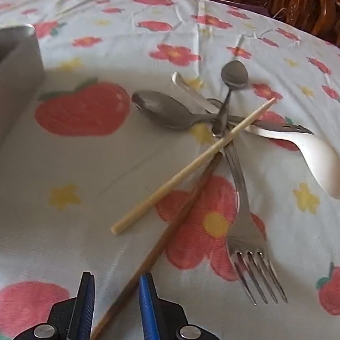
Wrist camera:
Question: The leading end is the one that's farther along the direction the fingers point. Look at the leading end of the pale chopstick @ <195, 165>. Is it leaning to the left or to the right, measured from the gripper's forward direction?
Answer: To the right.

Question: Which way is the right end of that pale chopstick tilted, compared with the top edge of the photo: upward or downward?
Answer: Upward.

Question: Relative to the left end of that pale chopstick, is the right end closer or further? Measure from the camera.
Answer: Further.

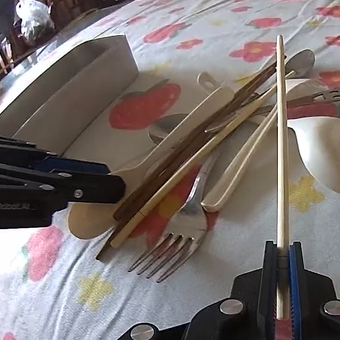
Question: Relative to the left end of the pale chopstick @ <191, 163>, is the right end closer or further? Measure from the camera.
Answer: Further.

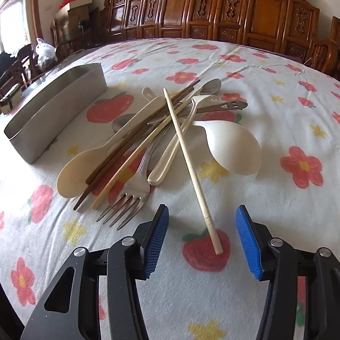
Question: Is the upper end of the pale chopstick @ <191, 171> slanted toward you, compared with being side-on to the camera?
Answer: No.

